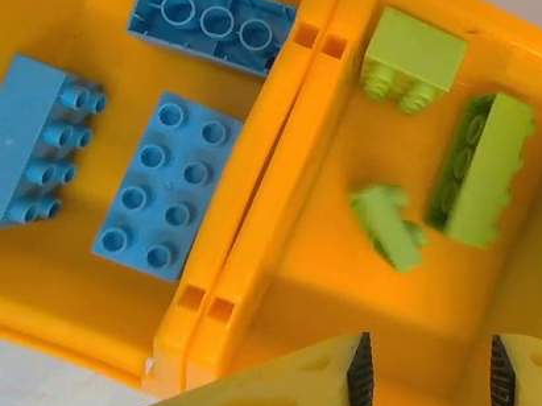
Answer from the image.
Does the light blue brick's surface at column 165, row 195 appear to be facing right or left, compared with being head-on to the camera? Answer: left
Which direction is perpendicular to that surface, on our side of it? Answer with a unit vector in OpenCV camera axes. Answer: x=-0.17, y=0.00, z=-0.99
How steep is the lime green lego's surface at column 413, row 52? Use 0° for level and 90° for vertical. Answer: 8 degrees
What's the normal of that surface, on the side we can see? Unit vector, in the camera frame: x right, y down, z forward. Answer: x=-0.12, y=0.18, z=-0.98
